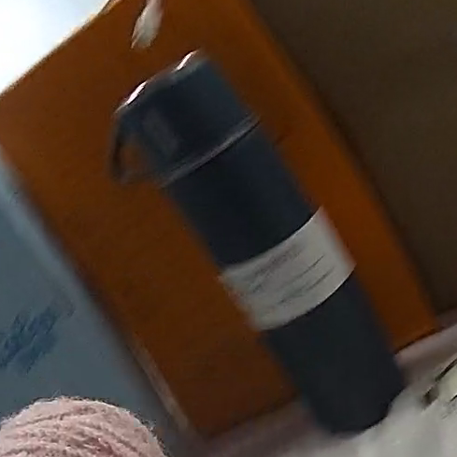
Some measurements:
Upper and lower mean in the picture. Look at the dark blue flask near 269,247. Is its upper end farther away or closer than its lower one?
closer

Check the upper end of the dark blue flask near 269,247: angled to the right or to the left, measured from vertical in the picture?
to the left

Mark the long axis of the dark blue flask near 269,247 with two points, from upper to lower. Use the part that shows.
151,78 and 373,425

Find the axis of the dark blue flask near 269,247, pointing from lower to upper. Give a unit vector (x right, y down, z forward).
x=-0.55, y=-0.83, z=-0.08

